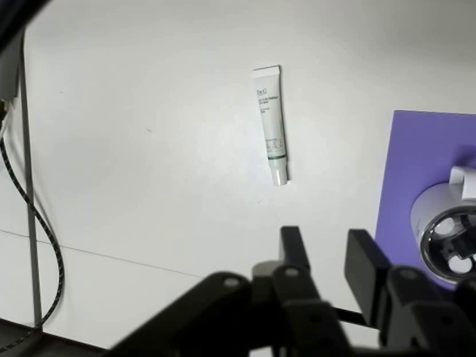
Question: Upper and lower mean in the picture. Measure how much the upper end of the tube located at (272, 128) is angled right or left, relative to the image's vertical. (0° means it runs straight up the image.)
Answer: Left by 8 degrees

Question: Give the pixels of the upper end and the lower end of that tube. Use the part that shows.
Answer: (264, 67) and (280, 185)

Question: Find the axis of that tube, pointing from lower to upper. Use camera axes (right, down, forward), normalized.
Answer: x=-0.15, y=-0.98, z=-0.09

